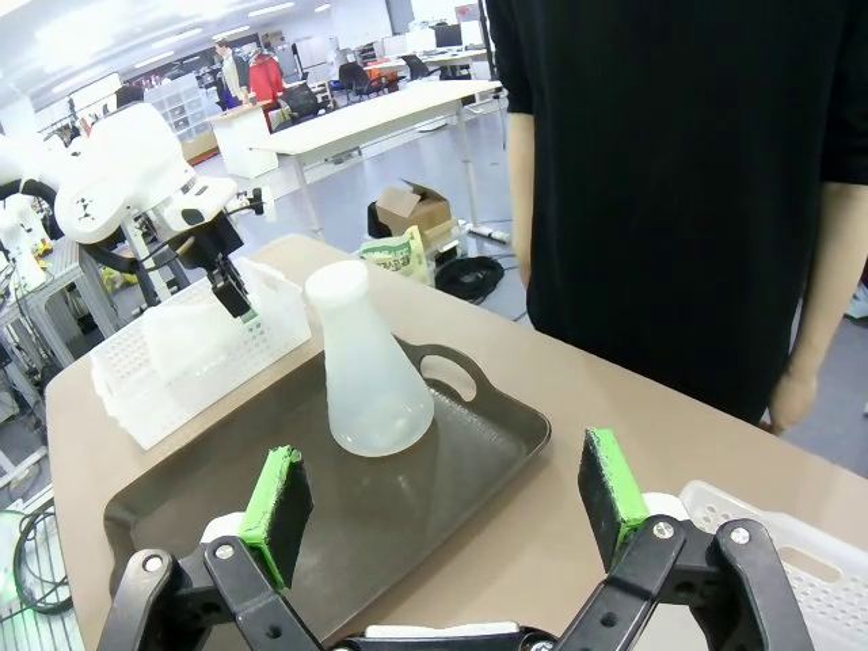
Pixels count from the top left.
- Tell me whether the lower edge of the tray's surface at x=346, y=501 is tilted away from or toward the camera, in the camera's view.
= toward the camera
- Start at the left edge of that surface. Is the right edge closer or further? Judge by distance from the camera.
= closer
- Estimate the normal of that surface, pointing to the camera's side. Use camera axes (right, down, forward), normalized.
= (-0.19, -0.80, -0.57)
